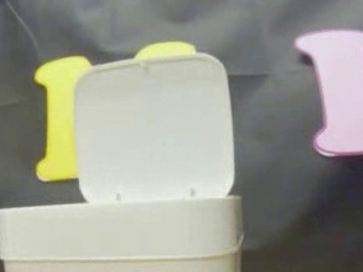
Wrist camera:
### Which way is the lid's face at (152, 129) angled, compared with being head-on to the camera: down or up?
up

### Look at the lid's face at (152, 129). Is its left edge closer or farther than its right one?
farther

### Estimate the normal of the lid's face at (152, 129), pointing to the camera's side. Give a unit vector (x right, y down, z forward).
x=-0.22, y=-0.12, z=-0.97

